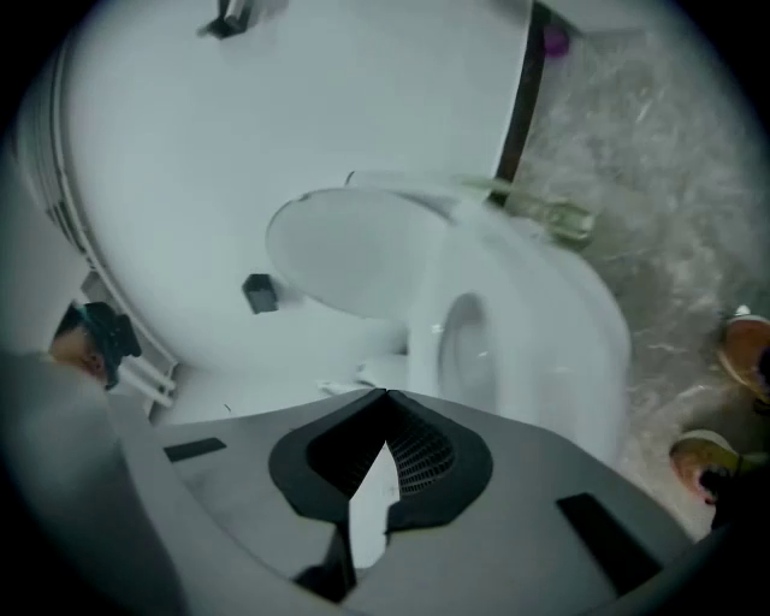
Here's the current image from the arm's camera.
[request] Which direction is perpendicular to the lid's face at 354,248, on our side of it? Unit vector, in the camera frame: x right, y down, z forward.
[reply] [-0.18, 0.70, -0.69]
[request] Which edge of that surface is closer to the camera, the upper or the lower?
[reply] Upper.
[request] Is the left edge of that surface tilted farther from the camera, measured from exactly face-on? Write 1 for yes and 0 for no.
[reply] 1
